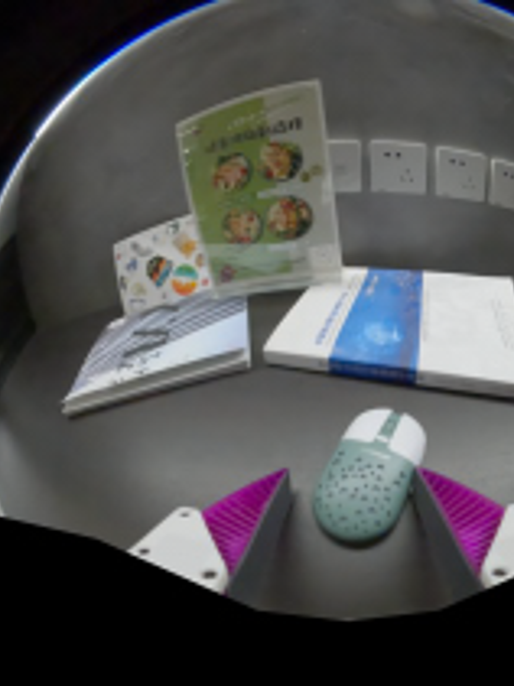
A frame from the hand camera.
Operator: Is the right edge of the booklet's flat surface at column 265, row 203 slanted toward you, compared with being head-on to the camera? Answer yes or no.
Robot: Yes
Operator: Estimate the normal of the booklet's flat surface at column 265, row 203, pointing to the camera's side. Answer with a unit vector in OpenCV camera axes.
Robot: [-0.26, 0.60, -0.76]
